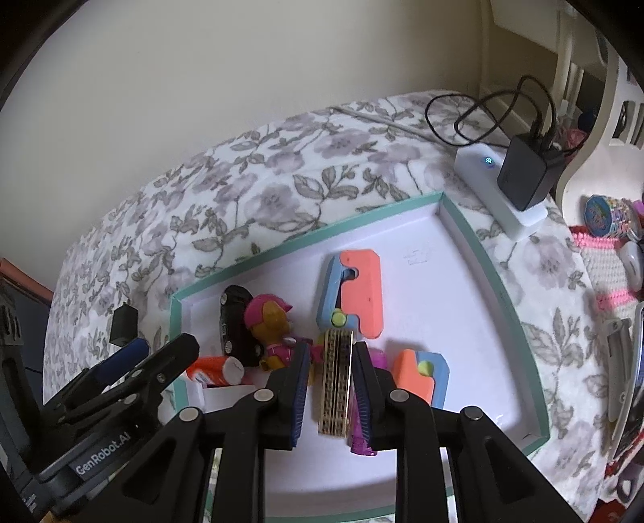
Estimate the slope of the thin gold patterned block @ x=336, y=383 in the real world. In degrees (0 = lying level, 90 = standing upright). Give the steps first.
Ends: upper x=338, y=327; lower x=334, y=437
Axis, lower to upper (right, down, forward): [0.03, -0.96, 0.28]
Up: [-0.26, -0.45, -0.85]
Result: 11°.

